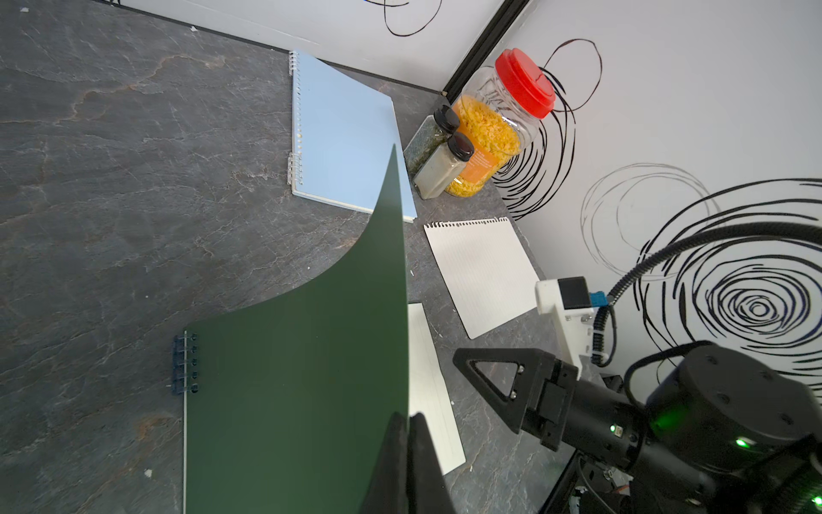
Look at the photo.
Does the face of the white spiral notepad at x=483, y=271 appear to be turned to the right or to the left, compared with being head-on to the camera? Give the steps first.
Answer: Normal (right, down, forward): [0.54, -0.45, -0.72]
Result: Right
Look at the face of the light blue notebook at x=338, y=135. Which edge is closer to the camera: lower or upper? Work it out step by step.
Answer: Normal (right, down, forward): [0.57, -0.43, -0.70]
Result: Lower
